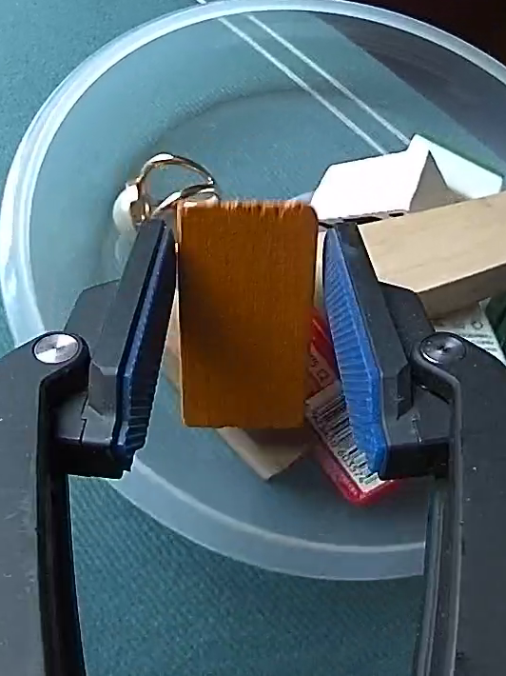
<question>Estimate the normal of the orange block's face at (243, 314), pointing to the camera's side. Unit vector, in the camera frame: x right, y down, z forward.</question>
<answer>[0.04, 0.47, -0.88]</answer>
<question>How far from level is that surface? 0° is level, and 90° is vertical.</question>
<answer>50 degrees</answer>
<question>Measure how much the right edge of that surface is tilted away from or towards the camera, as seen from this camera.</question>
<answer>away from the camera by 1 degree</answer>
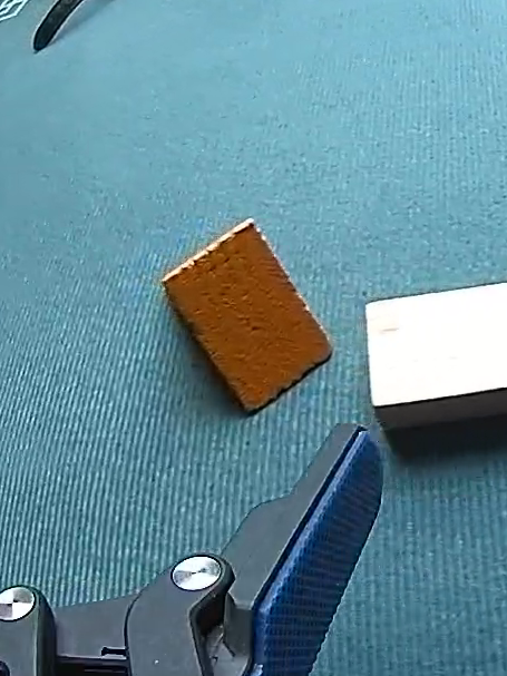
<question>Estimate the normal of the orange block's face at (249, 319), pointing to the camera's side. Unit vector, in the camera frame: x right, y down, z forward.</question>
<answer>[0.09, 0.07, -0.99]</answer>
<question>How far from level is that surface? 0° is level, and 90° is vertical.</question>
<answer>45 degrees</answer>
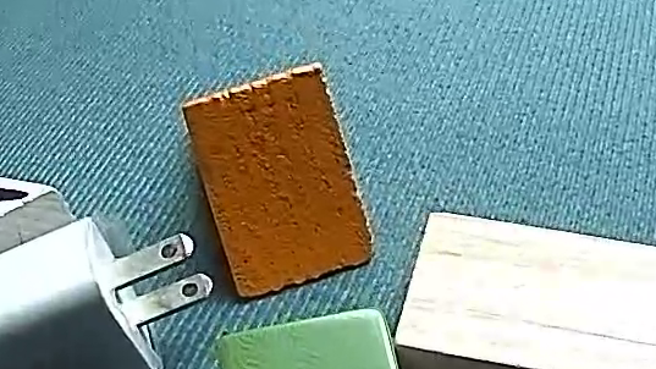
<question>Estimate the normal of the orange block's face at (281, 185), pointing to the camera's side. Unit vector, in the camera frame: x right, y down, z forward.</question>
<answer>[0.09, 0.02, -1.00]</answer>
